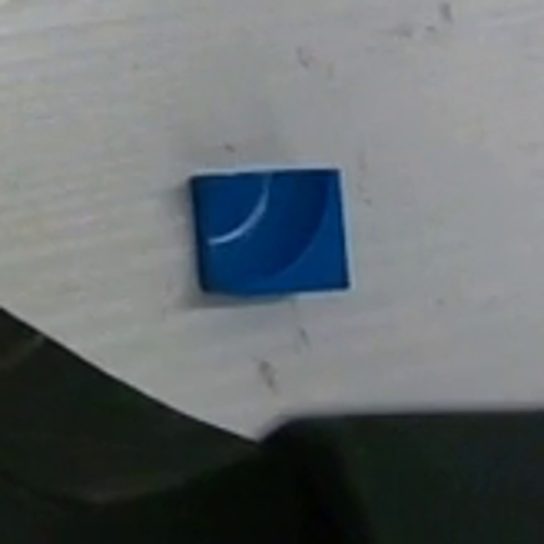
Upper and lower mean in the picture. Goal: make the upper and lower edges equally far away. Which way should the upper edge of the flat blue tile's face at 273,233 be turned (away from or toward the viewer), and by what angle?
turn it toward the viewer by 3°
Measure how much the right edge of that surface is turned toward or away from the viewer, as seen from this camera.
away by 8°
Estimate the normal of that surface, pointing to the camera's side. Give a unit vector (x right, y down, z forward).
x=0.13, y=-0.03, z=-0.99
